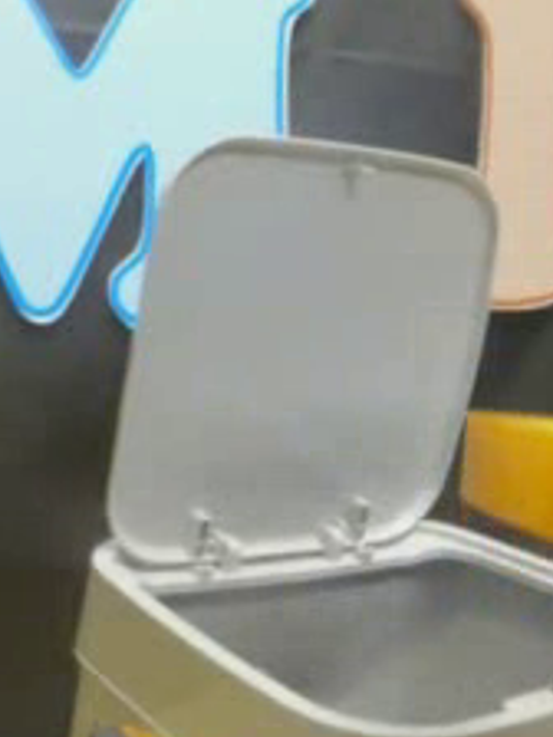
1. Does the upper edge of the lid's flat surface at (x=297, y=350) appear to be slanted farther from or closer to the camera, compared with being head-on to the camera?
Closer
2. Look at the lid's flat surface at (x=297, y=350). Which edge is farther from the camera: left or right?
Right
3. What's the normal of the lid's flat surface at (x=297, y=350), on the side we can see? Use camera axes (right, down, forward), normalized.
(0.59, 0.18, -0.79)
